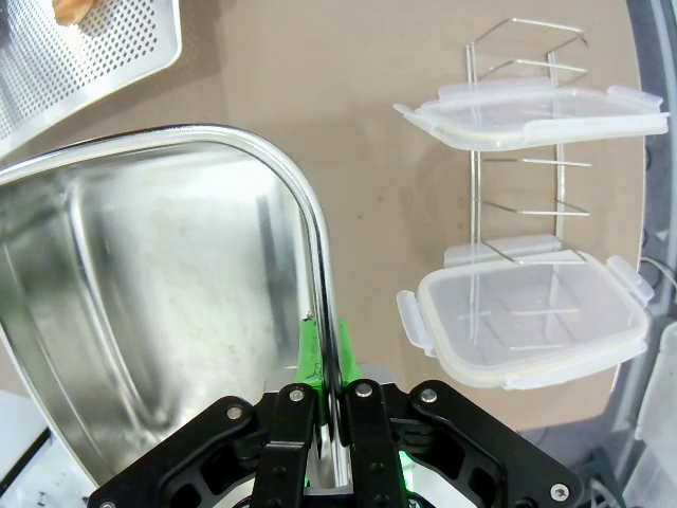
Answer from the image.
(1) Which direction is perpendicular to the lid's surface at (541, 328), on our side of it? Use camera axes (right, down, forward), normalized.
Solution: x=-0.13, y=-0.92, z=-0.36
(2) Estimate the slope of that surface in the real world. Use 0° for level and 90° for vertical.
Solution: 83 degrees
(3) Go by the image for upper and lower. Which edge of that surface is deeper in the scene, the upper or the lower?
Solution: the upper edge
